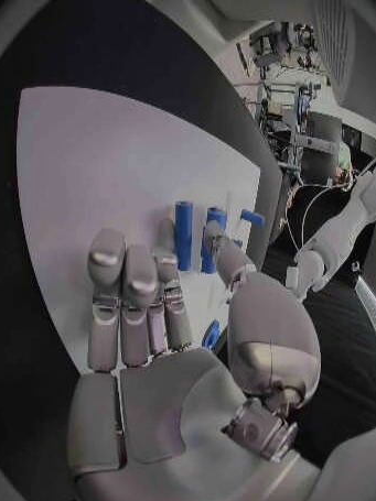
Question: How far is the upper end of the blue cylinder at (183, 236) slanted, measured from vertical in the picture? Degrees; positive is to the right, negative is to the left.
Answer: -3

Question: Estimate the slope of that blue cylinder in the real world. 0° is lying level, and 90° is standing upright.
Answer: 0°

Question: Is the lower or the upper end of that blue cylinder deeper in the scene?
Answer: lower

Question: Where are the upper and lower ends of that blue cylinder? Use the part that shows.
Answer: (182, 201) and (185, 270)

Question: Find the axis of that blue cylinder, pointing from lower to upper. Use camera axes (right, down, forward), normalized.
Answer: [-0.04, -0.86, -0.51]

